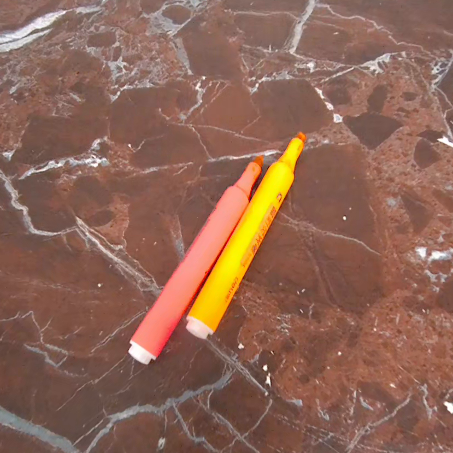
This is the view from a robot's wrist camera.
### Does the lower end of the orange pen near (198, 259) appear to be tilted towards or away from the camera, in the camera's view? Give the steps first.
Ends: lower (137, 360); upper (260, 156)
Axis, upper to lower (right, down, forward): (-0.50, 0.78, -0.36)
Result: Towards

